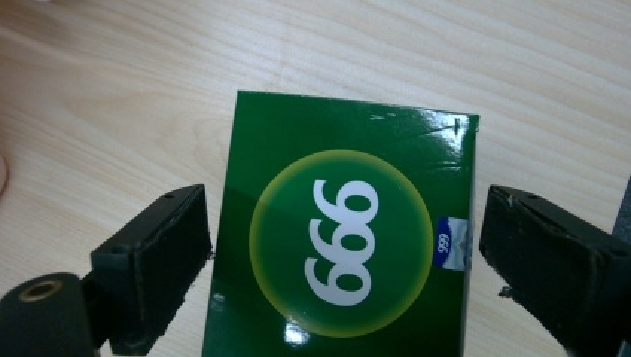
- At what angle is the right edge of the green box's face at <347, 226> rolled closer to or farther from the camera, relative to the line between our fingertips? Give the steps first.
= Normal (right, down, forward): x=-0.05, y=-0.08, z=-1.00
Line between the fingertips: x=1.00, y=0.01, z=0.01
Result: 4° closer.
